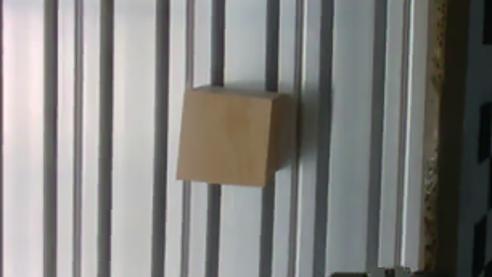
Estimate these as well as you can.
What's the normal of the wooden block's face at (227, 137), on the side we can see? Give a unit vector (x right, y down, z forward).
[-0.19, 0.11, -0.98]

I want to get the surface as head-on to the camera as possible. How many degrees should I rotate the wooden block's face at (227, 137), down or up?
turn it 6° up

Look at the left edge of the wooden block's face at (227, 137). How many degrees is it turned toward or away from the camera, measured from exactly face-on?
13° away

